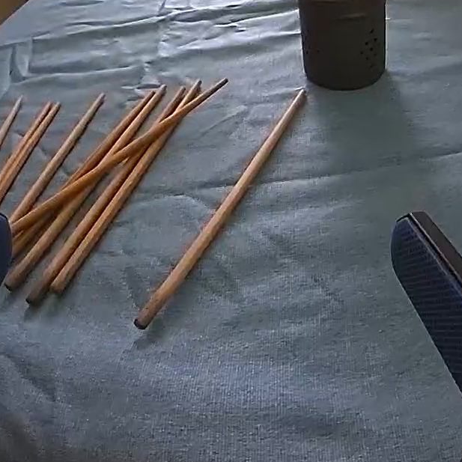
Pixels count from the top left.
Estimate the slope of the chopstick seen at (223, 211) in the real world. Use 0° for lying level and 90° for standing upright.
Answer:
2°
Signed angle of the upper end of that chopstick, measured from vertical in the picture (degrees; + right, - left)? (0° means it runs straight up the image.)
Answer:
35
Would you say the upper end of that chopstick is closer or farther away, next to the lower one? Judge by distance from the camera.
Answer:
Farther away
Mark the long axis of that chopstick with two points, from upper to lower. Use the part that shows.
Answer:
(304, 90) and (138, 328)
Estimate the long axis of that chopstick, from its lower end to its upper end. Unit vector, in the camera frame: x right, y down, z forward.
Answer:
[0.46, -0.70, 0.55]
